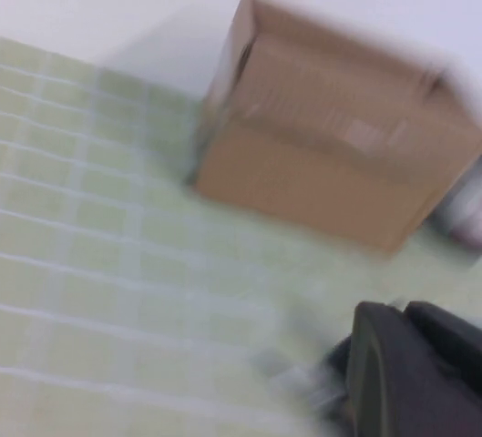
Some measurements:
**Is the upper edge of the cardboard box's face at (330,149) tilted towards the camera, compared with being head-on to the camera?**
Yes

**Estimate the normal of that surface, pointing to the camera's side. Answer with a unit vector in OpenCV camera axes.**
(0.02, 0.63, -0.77)

